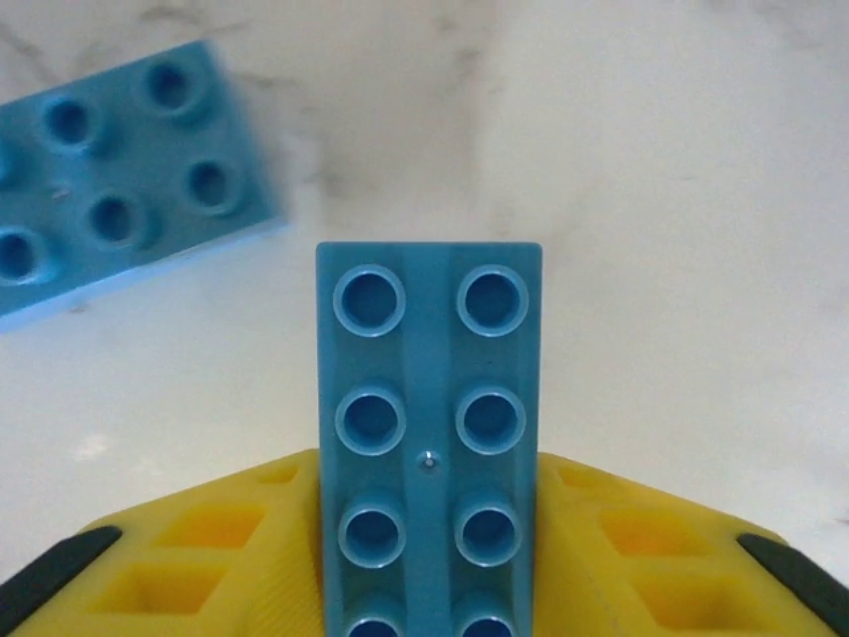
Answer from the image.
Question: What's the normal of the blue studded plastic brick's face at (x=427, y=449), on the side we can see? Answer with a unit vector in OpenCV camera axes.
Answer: (0.03, 0.10, -0.99)

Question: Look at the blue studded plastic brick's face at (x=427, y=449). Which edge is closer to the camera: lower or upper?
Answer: Upper

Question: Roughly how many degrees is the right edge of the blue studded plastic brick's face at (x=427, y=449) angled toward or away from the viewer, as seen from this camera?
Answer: Away by 2°

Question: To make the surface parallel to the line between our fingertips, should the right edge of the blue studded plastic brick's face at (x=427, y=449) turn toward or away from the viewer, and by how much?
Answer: Turn it toward the viewer by 3°

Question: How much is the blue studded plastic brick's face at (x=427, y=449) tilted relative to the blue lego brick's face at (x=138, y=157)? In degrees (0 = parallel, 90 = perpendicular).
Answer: 6°

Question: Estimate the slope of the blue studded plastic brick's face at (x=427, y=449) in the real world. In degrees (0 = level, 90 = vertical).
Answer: 5°

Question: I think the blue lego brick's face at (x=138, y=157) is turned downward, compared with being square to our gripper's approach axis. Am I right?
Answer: No

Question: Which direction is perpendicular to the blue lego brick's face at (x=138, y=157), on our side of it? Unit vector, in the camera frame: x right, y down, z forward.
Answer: (0.13, 0.08, -0.99)

